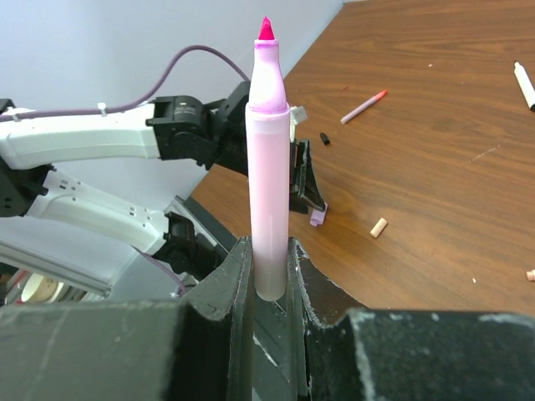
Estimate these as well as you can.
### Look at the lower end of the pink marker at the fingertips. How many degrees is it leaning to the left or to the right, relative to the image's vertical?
0 degrees

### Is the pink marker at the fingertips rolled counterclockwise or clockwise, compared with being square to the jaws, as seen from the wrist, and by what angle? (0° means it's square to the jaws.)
0 degrees

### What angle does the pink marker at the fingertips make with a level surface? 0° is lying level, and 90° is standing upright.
49 degrees

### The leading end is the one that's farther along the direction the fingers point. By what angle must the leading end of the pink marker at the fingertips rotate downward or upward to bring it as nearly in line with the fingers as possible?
turn it downward by 69 degrees

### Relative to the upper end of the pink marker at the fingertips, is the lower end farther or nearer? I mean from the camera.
farther

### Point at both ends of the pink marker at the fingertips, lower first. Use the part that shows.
(269,301) and (267,17)

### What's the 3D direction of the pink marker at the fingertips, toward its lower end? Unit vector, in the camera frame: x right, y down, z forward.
(0.01, 0.88, 0.47)

